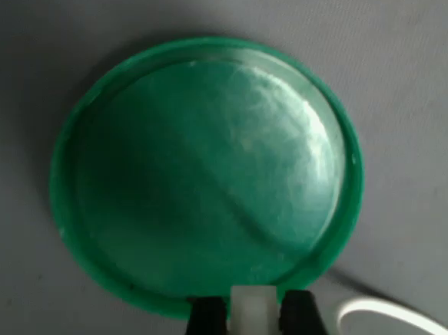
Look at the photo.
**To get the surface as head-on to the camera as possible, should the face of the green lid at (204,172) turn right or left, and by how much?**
0°

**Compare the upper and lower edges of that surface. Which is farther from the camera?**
lower

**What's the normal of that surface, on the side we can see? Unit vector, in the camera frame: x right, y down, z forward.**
x=0.04, y=0.39, z=-0.92

